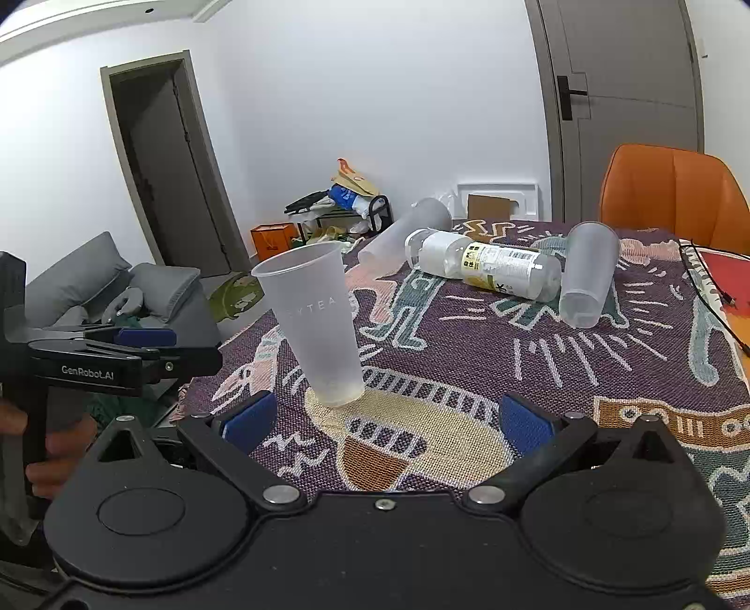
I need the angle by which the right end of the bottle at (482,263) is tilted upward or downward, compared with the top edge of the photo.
down by 14 degrees
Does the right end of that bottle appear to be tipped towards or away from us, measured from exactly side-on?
towards
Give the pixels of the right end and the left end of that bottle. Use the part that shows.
(560,284) and (404,245)
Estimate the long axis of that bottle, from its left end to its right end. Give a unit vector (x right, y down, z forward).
[0.68, 0.27, -0.68]
